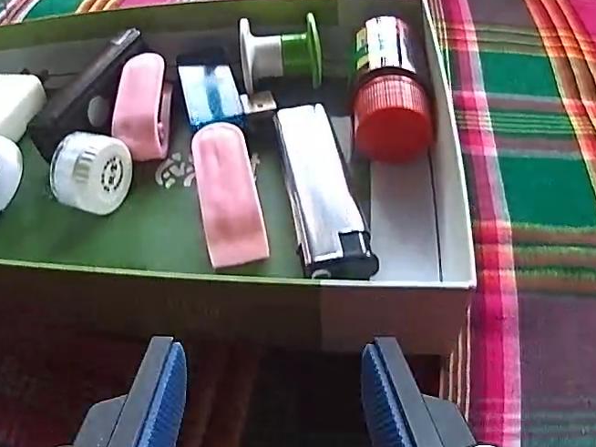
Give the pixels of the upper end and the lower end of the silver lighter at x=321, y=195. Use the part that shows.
x=293, y=105 and x=347, y=285

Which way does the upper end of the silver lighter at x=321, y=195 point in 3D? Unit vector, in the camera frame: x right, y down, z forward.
x=-0.18, y=-0.73, z=0.65

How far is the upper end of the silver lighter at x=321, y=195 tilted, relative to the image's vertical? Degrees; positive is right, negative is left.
-17

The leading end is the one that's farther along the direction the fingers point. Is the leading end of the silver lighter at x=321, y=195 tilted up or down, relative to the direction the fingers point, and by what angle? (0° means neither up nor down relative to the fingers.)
32° up.

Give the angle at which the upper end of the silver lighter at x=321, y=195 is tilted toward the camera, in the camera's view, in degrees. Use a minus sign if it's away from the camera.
-45

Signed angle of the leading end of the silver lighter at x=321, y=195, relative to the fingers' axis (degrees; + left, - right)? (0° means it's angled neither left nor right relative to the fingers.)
10

